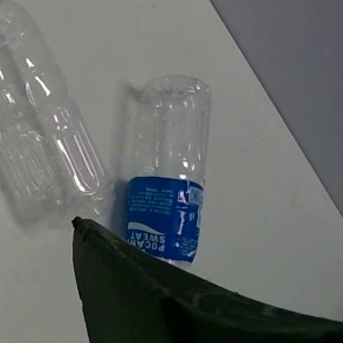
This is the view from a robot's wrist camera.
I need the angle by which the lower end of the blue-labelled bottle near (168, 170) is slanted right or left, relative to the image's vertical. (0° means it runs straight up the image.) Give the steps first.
Ends: lower (157, 262); upper (179, 76)
Result: left by 7 degrees
